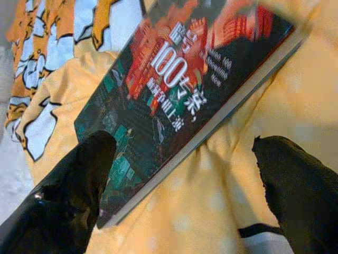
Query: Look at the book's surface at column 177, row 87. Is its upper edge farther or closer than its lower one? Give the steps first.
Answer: Normal (right, down, forward): x=-0.68, y=-0.10, z=-0.72
Result: Farther.
